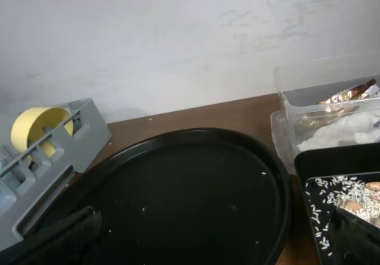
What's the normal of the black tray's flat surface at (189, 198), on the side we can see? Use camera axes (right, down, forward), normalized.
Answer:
x=-0.27, y=-0.84, z=-0.47
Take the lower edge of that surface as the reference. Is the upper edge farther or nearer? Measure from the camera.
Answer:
Farther
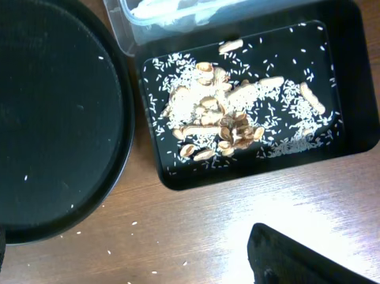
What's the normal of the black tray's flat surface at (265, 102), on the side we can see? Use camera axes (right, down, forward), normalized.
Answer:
x=0.21, y=0.03, z=-0.98
